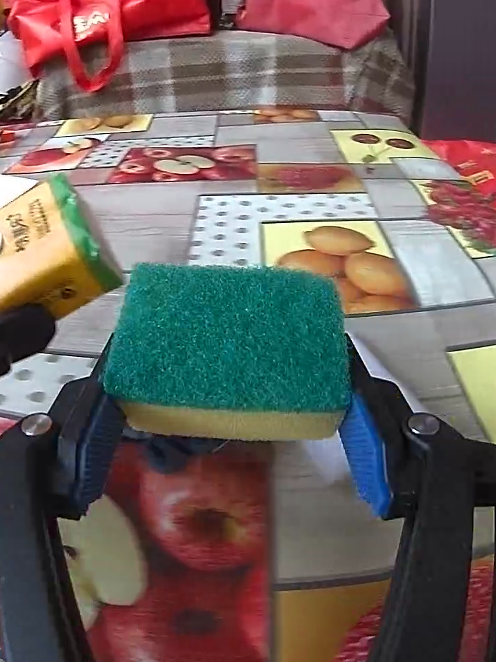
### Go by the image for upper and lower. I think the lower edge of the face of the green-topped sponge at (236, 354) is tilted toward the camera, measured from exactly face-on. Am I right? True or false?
true

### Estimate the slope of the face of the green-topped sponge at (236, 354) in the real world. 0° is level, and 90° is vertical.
18°

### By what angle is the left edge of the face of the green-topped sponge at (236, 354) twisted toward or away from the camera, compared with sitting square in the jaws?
1° away

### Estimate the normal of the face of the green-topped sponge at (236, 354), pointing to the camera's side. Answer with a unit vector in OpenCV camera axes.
x=0.01, y=-0.49, z=-0.87

